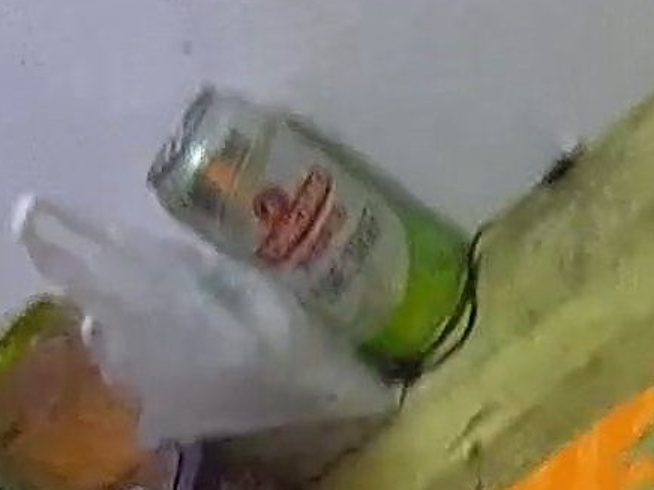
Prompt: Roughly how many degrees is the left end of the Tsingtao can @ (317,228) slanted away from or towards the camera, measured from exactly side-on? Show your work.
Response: Ends: left (177,122); right (461,333)
Axis, right to left (right, down, forward): (-0.78, -0.56, -0.28)
Result: 16 degrees towards.

